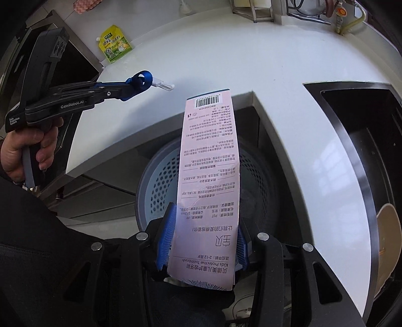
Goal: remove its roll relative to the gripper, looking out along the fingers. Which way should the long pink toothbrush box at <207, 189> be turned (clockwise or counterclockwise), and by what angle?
turn it 4° counterclockwise
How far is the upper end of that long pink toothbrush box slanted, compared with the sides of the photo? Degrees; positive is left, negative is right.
-2
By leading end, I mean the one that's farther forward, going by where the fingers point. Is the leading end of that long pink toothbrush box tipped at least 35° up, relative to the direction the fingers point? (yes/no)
yes
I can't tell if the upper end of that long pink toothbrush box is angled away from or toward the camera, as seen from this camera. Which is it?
away from the camera
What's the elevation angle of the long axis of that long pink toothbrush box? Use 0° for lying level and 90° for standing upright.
6°
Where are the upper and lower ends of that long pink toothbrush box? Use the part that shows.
<210, 89> and <202, 289>
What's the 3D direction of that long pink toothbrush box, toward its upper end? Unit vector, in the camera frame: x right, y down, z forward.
(0.05, -0.88, 0.47)
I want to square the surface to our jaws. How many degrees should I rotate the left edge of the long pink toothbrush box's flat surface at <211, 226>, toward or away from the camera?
turn it 25° toward the camera
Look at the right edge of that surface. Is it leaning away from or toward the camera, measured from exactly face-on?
toward the camera
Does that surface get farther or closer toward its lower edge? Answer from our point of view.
closer
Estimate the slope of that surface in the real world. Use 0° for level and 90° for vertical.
12°
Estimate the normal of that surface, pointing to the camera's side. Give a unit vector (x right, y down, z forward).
(-0.43, -0.48, -0.77)
